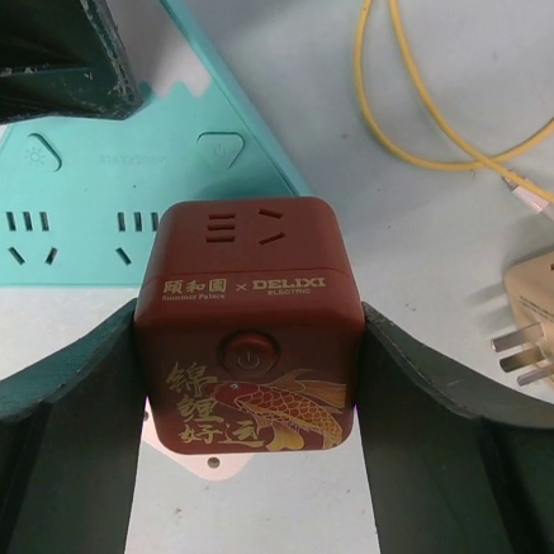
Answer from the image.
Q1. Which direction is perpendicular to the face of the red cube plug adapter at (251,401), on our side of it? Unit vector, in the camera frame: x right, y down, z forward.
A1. [0.05, 0.51, -0.86]

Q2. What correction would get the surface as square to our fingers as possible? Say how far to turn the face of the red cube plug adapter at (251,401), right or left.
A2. Turn it 1 degree left.

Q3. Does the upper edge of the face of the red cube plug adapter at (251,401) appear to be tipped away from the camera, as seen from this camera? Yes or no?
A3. No.

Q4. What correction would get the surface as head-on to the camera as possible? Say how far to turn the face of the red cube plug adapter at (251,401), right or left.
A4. Turn it 1 degree left.

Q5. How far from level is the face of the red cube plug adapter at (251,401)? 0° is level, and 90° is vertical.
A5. 15 degrees.

